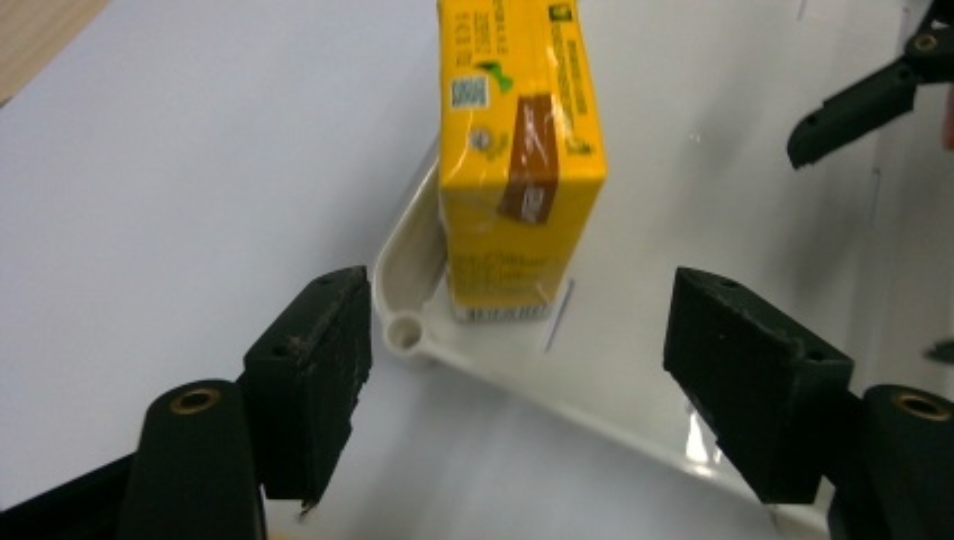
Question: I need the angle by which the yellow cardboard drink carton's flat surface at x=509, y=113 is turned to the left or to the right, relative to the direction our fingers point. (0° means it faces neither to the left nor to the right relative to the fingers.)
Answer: 0°

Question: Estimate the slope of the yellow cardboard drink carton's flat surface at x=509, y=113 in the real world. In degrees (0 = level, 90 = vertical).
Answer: 4°

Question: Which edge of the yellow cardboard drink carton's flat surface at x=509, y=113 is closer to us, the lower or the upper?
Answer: Lower

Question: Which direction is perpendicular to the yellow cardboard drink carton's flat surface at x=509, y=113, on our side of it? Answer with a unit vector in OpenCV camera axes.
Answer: [-0.01, -0.29, -0.96]

